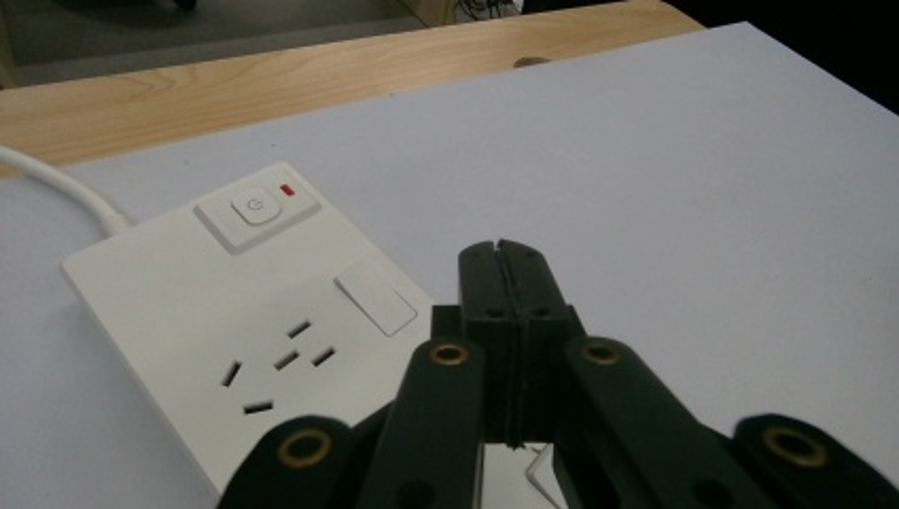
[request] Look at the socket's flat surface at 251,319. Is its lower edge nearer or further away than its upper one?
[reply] nearer
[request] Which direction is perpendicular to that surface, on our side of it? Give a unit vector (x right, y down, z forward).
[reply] (0.17, -0.59, -0.79)
